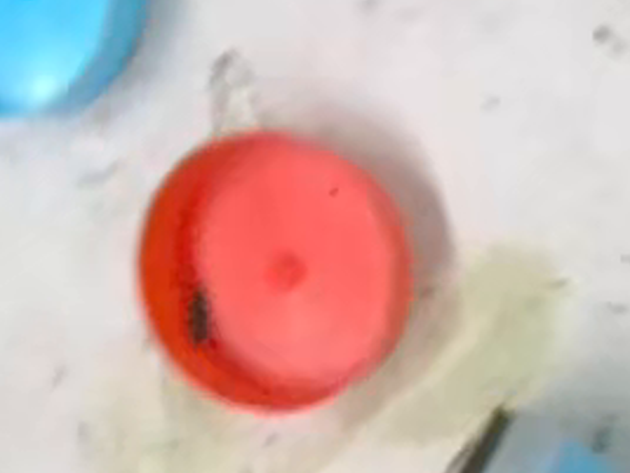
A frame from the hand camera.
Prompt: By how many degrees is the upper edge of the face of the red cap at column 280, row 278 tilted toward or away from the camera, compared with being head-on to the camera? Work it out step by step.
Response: Normal (right, down, forward): x=-0.31, y=0.05, z=-0.95
Result: toward by 5°

